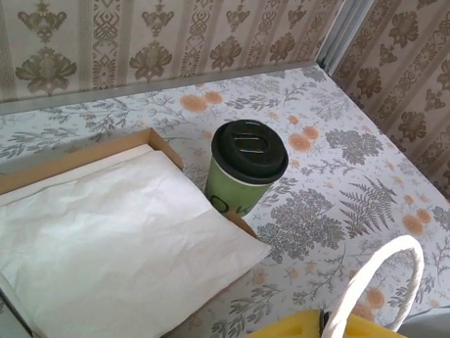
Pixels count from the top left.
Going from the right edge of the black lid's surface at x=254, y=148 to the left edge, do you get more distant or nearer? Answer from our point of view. nearer
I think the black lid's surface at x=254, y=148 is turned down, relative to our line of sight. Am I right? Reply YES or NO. NO
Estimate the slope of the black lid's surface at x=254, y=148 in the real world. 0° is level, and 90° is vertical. 3°
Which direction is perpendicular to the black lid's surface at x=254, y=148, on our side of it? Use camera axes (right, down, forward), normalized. (0.30, -0.60, -0.74)
